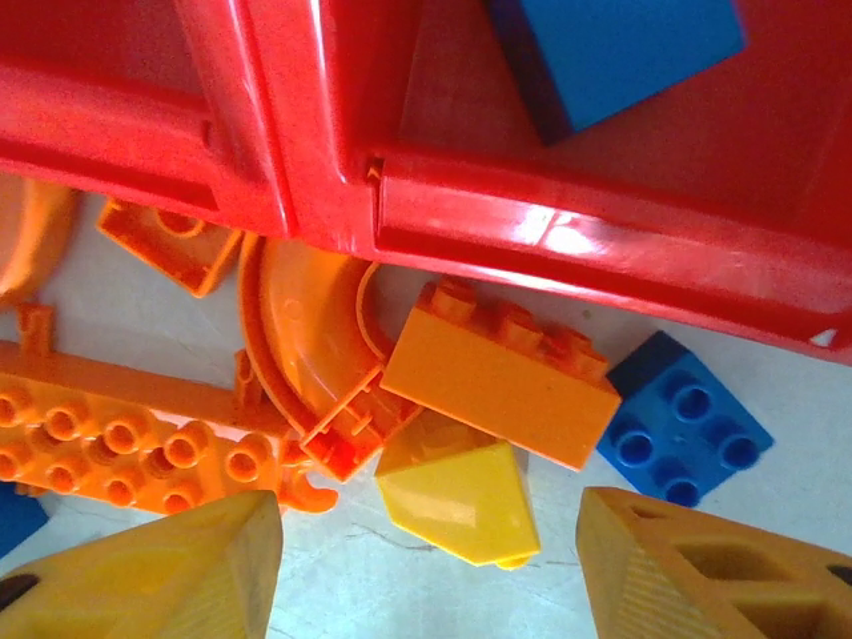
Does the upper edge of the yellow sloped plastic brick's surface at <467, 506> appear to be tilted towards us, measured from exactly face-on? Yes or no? yes
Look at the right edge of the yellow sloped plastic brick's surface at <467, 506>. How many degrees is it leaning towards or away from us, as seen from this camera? 1 degree towards us
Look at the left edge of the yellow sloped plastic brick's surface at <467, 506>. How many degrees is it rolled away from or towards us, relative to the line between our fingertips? 5 degrees away from us
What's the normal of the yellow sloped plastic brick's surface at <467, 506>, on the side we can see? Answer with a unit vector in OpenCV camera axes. [-0.09, 0.23, -0.97]
